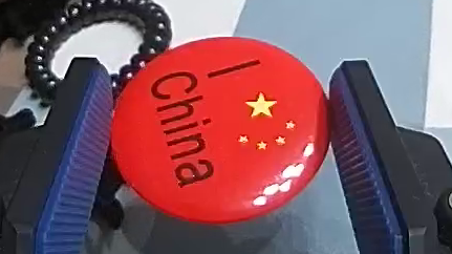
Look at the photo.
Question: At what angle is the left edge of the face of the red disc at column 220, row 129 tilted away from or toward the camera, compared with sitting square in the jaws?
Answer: 5 deg away

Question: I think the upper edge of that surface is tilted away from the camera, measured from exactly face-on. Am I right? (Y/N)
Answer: Y

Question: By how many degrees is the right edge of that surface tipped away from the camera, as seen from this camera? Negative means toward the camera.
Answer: -6

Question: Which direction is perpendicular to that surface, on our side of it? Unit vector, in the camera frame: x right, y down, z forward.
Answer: [-0.08, -0.54, -0.84]

